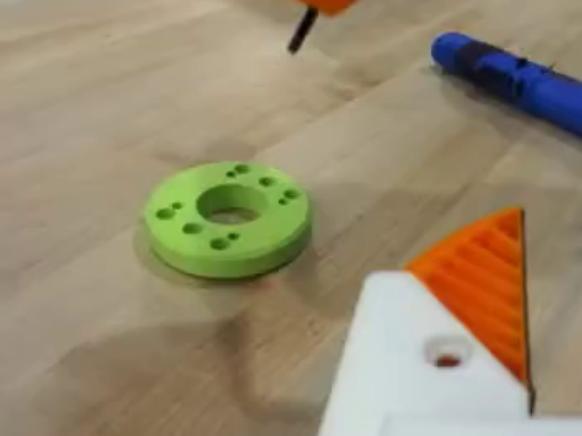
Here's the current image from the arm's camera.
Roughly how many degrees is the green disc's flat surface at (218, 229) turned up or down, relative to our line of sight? 48 degrees up
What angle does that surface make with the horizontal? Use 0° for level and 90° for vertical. 0 degrees
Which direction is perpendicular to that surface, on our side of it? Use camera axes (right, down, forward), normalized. [0.01, -0.75, -0.66]
